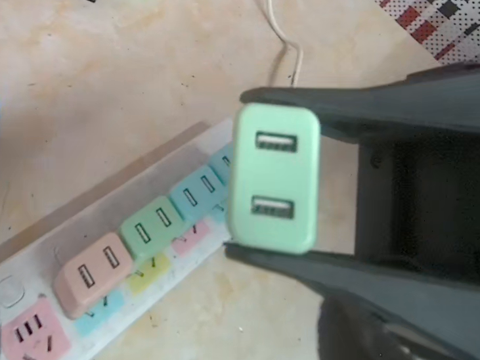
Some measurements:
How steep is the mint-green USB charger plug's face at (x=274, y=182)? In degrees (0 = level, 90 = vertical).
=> 34 degrees
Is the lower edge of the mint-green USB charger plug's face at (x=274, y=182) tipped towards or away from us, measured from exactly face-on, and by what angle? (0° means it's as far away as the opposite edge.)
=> 3 degrees towards
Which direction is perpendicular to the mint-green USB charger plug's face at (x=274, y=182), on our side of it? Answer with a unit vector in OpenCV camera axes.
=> [-0.01, -0.05, -1.00]
